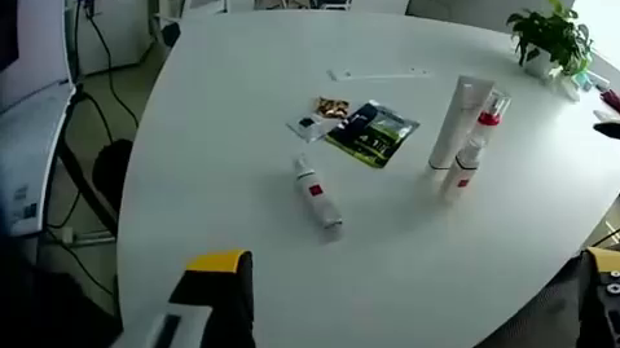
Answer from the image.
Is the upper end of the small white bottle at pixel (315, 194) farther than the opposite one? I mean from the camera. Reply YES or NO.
YES
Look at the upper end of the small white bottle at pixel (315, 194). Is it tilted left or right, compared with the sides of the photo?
left
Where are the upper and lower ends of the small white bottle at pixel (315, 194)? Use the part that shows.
(296, 157) and (336, 230)
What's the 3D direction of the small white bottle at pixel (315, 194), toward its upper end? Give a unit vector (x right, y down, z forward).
x=-0.38, y=-0.71, z=0.60
